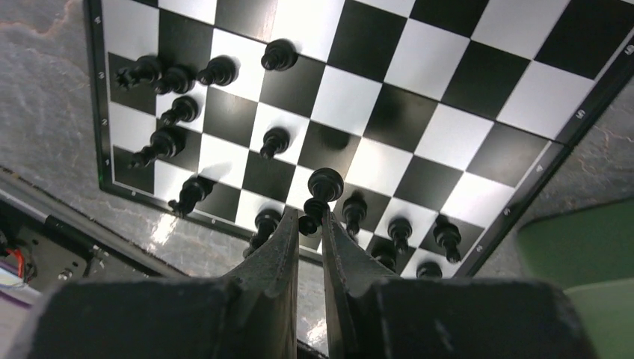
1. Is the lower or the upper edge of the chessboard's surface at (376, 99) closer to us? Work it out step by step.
Normal (right, down, forward): (-0.16, 0.49, -0.86)
Result: Upper
